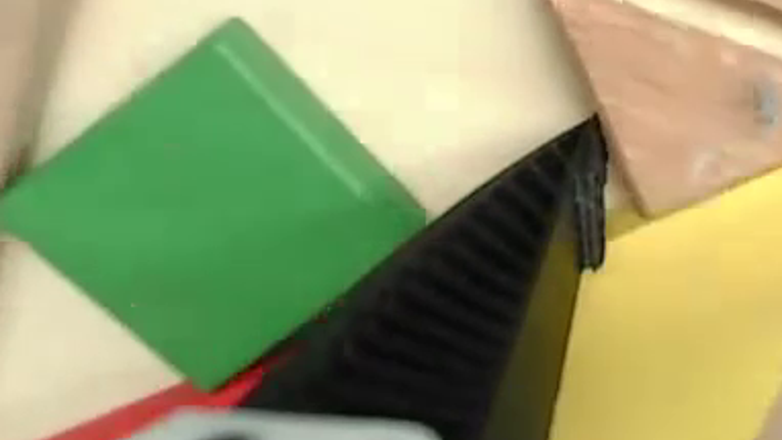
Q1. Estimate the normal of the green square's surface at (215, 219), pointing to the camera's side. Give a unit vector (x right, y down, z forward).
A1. x=-0.16, y=0.47, z=-0.87

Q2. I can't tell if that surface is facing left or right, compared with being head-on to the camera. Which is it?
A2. Left.

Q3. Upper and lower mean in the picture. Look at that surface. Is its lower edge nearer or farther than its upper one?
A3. Farther.

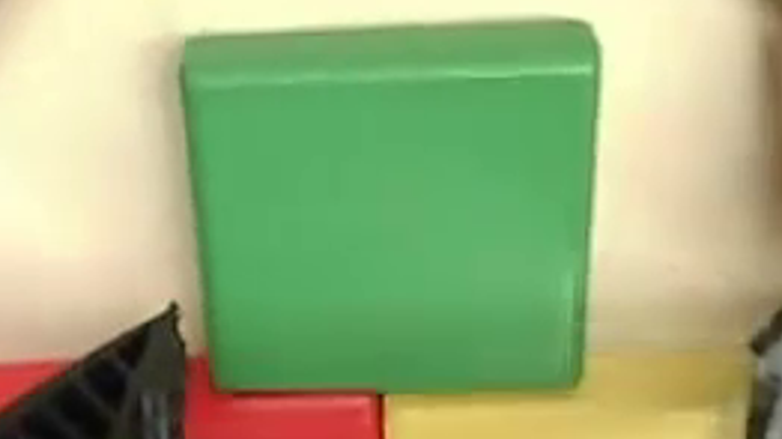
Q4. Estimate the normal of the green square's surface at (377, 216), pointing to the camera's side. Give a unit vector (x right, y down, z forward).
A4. x=0.03, y=0.51, z=-0.86

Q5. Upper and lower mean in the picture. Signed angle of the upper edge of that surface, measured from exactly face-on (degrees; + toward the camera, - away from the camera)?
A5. 30

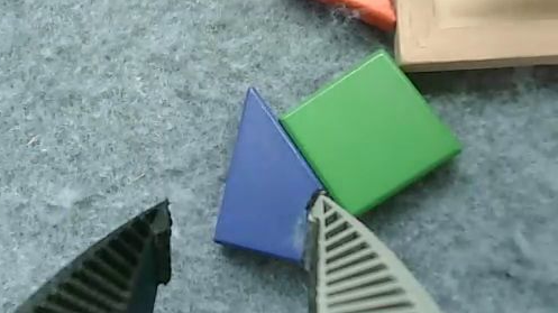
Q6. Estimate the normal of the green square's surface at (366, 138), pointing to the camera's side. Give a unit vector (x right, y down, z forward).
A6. x=-0.06, y=-0.15, z=-0.99

